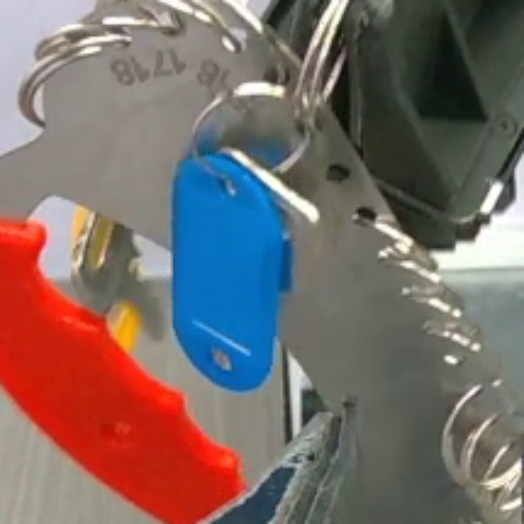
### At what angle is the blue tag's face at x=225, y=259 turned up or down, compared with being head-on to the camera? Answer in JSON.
{"direction": "down", "degrees": 17}

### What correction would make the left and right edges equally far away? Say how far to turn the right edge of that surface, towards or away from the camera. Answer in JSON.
{"turn": "away", "degrees": 11}

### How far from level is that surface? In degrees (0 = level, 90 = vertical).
68°.

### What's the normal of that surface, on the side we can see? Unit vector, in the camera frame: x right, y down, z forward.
(-0.14, 0.29, -0.95)

